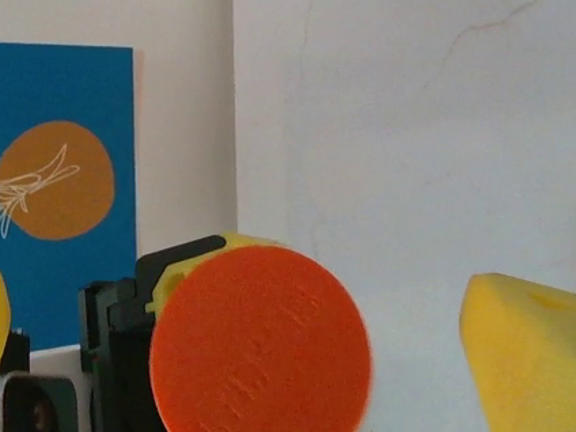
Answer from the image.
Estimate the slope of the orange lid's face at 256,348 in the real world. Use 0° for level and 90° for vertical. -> 67 deg
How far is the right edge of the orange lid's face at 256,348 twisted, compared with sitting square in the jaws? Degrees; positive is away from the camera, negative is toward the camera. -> -1
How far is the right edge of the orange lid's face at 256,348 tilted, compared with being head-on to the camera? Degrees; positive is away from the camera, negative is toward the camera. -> 1
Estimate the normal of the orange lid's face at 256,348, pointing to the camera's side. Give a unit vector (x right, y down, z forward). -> x=0.08, y=-0.27, z=-0.96
